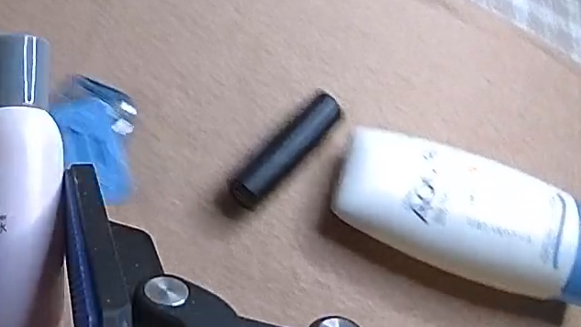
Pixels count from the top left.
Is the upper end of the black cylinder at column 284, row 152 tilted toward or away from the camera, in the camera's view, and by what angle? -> away by 26 deg
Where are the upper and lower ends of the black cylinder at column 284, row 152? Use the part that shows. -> column 334, row 97 and column 232, row 204
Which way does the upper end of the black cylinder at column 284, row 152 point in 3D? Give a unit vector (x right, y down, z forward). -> x=0.64, y=-0.65, z=0.42
